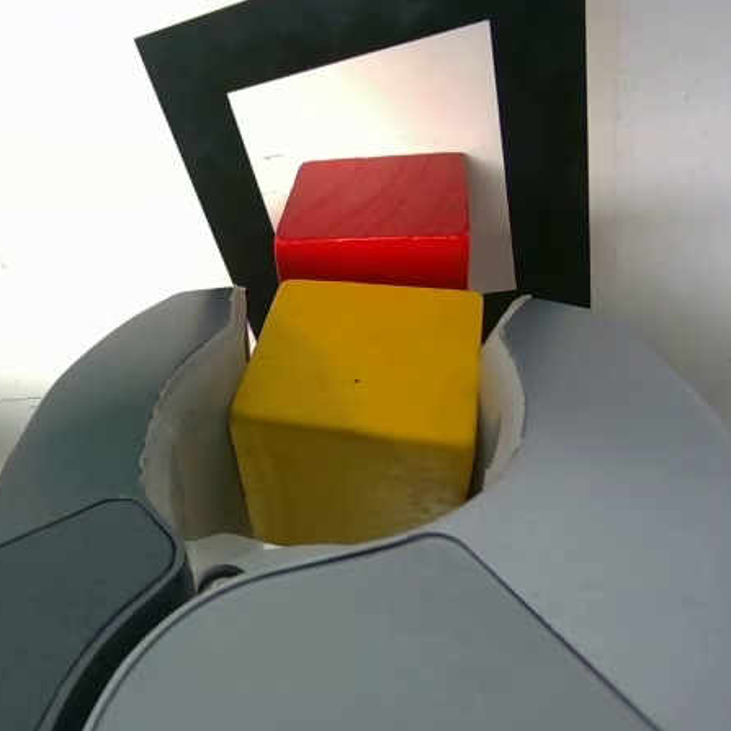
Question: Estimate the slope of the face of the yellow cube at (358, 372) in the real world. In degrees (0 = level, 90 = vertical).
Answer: 82 degrees.

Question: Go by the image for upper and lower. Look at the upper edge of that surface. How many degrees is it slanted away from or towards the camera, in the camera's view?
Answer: Away by 41 degrees.

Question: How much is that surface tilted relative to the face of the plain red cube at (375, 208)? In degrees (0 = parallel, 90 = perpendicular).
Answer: 7 degrees.

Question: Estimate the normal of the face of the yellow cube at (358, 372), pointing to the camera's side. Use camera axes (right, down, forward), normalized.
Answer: [-0.01, -0.66, -0.75]

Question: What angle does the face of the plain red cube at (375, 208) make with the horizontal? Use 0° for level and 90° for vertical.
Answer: 89 degrees.

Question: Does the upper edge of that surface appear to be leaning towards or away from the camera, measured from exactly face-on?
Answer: Away.

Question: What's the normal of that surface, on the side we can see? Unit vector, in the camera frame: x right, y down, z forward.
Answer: [-0.05, -0.74, -0.67]

